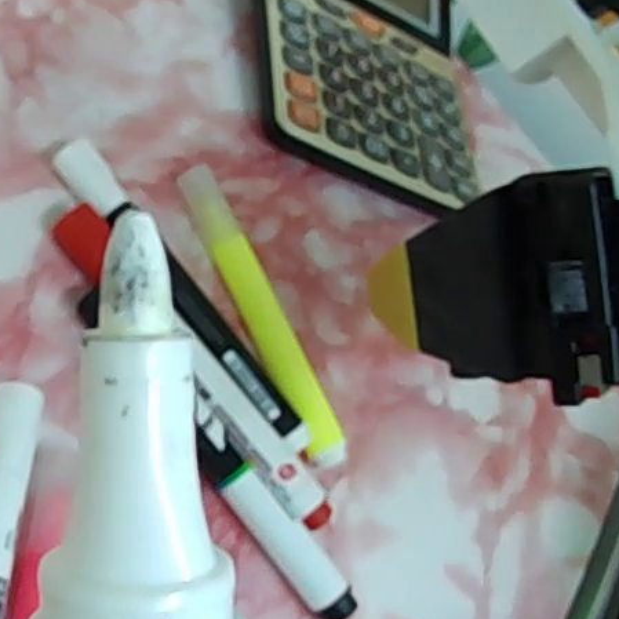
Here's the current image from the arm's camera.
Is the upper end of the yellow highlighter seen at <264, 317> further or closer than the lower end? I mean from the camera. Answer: further
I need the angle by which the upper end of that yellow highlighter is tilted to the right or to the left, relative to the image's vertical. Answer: left by 28°
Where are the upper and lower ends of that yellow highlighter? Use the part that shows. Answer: <186, 171> and <339, 465>
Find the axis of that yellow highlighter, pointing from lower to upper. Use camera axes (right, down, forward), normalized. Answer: (-0.45, -0.85, 0.28)
